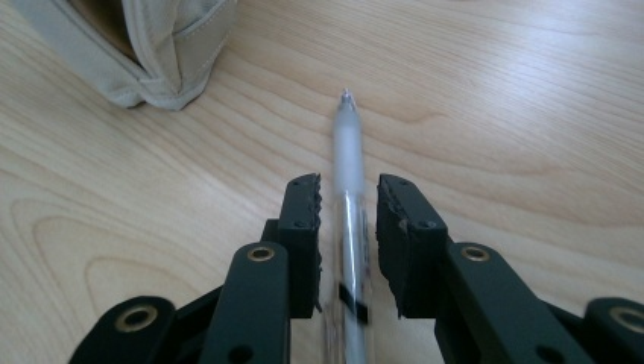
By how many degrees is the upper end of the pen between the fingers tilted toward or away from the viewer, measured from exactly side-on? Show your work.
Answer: Ends: upper 345,90; lower 354,363
Axis, lower to upper (right, down, forward): [0.01, -0.89, 0.46]
Result: away by 24 deg
